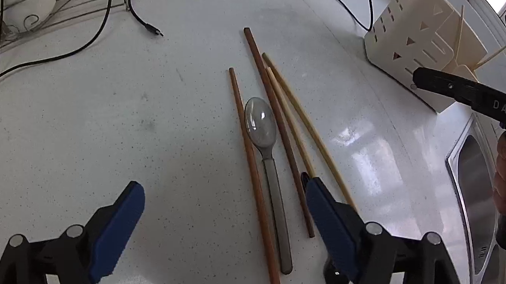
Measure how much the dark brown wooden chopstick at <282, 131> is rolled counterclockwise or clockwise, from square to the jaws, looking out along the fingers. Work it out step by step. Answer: Ends: upper <246, 27>; lower <311, 237>
Axis, lower to upper (right, down, forward): x=-0.24, y=-0.92, z=0.30
Fingers: x=-0.12, y=-0.34, z=0.93
Result: 15 deg CCW.
